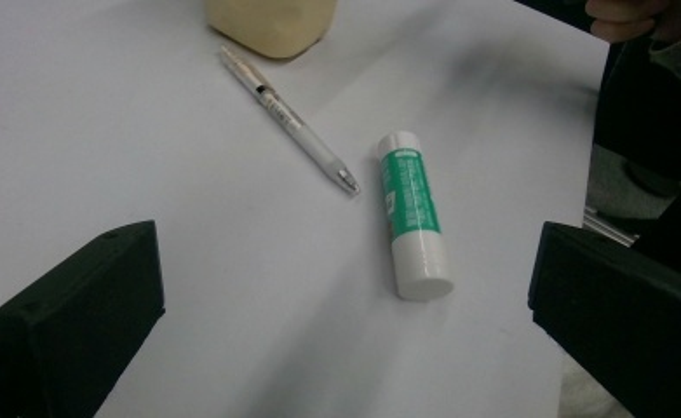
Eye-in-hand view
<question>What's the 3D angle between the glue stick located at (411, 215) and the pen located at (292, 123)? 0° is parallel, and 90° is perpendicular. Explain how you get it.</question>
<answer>Ends: lower (426, 300); upper (396, 132)
Axis, upper to lower (right, down, forward): (0.04, 0.81, -0.59)
Other ends: upper (221, 48); lower (357, 193)
Other axis, lower to upper: (-0.63, -0.71, 0.32)
Result: 39 degrees</answer>
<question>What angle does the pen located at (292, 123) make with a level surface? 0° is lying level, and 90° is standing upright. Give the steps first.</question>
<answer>Ends: lower (357, 193); upper (221, 48)
Axis, upper to lower (right, down, forward): (0.63, 0.71, -0.32)
Up: (0.26, -0.58, -0.77)
Result: 0 degrees</answer>
